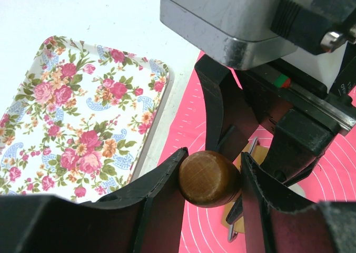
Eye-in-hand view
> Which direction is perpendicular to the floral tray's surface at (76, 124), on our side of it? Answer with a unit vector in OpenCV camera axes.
(-0.26, -0.25, -0.93)
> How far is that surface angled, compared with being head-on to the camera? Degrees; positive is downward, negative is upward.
-18
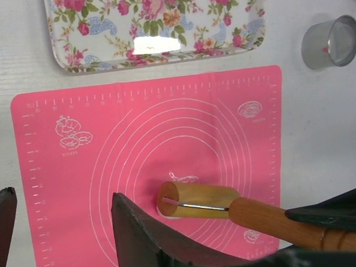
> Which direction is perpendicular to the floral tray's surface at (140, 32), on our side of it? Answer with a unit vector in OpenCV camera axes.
(0.64, 0.08, -0.77)
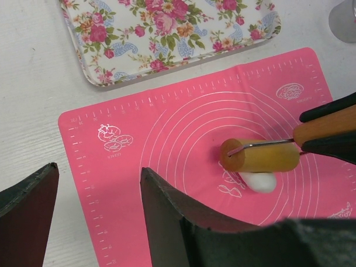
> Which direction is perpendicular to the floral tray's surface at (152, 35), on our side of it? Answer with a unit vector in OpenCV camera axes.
(0.39, -0.12, -0.91)
